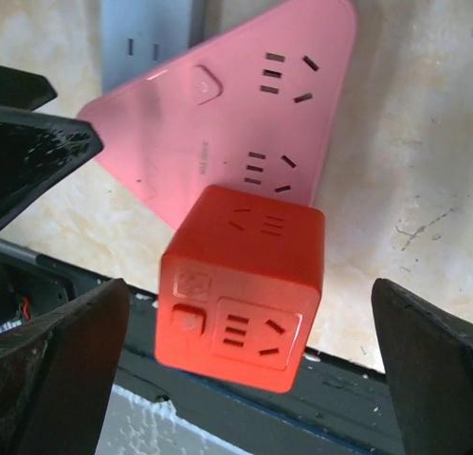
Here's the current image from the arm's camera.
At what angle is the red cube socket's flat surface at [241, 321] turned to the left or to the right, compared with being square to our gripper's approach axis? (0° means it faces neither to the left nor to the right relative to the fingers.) left by 8°
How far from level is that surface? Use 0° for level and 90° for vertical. 21°
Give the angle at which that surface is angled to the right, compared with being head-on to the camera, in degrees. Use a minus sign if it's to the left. -11
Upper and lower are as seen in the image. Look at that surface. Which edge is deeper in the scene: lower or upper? lower
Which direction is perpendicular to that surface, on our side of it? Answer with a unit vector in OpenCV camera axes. x=-0.18, y=0.38, z=-0.91
